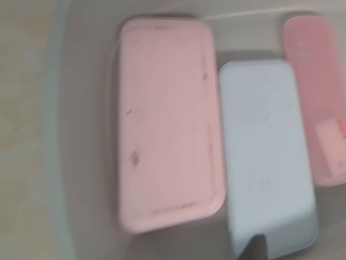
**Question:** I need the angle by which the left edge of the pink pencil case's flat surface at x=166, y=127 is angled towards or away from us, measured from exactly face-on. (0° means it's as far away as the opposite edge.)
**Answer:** 9° away

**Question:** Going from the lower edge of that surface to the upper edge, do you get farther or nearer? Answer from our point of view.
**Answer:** Farther

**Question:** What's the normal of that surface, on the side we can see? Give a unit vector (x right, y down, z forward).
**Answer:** (-0.13, -0.26, -0.96)

